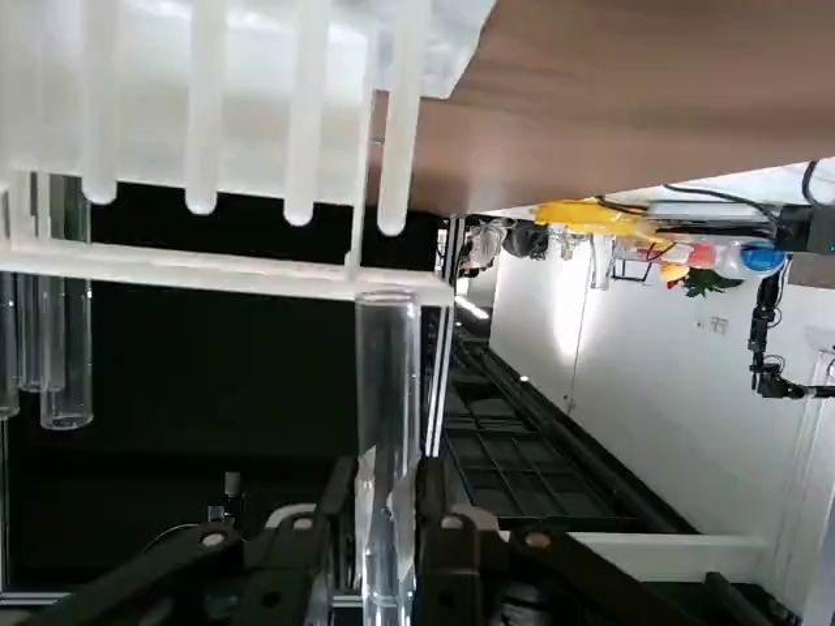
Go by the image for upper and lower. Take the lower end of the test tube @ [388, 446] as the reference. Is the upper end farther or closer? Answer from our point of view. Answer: closer
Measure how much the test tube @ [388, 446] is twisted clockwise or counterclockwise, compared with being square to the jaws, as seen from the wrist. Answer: 2° clockwise
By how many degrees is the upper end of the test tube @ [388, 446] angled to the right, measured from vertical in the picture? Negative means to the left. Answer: 1
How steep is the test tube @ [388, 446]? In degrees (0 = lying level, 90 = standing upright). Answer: 85°
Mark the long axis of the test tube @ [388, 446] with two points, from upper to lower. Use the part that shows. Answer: [391, 291] and [385, 625]
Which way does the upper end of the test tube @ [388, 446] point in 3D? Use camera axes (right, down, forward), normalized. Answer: x=0.02, y=-1.00, z=-0.08
